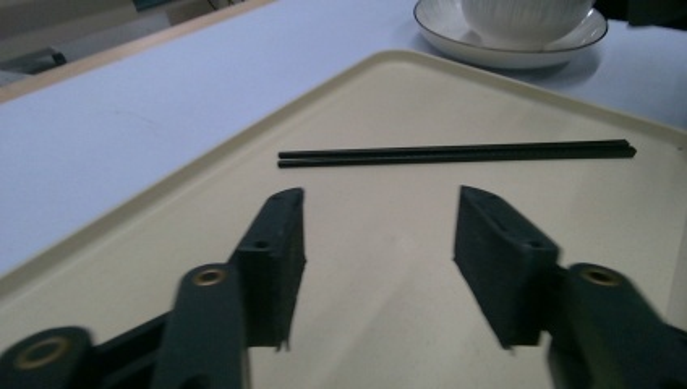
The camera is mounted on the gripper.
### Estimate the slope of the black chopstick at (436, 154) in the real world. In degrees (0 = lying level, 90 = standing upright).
0 degrees

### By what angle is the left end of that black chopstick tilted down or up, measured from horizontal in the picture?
down by 2 degrees

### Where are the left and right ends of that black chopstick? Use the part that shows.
(279, 160) and (636, 148)

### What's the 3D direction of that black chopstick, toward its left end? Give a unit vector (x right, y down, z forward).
[-1.00, 0.03, 0.03]

